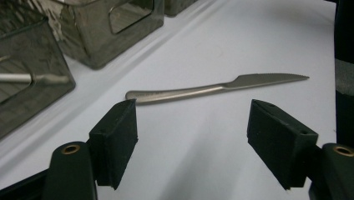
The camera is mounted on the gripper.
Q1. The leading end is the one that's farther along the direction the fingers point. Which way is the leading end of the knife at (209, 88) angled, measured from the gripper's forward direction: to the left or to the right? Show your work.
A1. Ends: right (308, 72); left (126, 102)
Axis, left to right (right, down, forward): [0.96, -0.17, 0.22]
Fingers: [0.00, -0.30, 0.95]
Result: right

